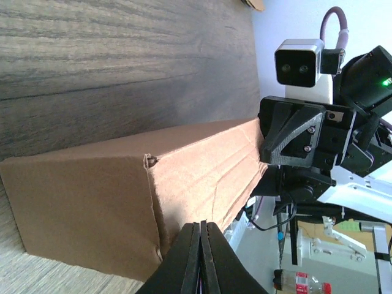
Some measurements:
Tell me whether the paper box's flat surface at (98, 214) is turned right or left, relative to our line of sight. left
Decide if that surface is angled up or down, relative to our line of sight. down
